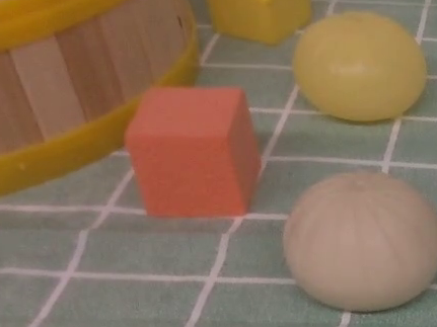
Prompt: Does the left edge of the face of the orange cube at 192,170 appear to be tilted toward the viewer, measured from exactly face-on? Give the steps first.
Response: Normal (right, down, forward): (-0.20, 0.54, -0.82)
Result: no

